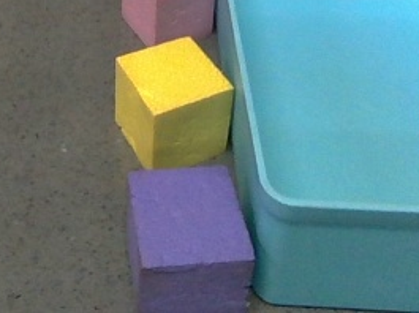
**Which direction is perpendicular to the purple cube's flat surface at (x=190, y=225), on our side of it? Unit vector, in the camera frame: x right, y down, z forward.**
x=0.10, y=-0.65, z=-0.75

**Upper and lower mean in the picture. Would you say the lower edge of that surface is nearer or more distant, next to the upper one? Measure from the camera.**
nearer

